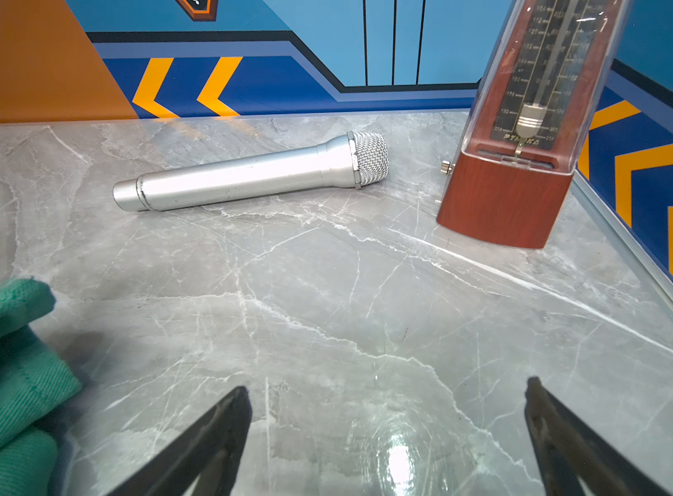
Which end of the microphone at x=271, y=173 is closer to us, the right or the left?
the right end
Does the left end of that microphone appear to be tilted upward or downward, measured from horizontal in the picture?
downward
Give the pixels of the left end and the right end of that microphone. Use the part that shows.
x=114, y=200 and x=387, y=154
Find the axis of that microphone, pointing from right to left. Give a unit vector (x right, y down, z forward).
[-0.98, 0.18, 0.10]
